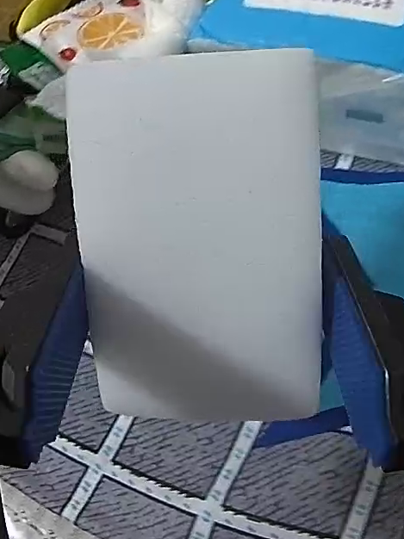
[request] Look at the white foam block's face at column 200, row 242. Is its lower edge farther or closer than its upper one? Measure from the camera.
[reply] farther
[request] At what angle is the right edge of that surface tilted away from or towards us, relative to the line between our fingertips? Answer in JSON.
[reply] {"direction": "towards", "degrees": 9}
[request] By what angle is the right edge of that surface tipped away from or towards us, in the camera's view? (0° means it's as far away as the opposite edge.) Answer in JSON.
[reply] {"direction": "towards", "degrees": 9}
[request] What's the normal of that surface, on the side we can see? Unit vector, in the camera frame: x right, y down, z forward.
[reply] x=-0.16, y=0.24, z=-0.96
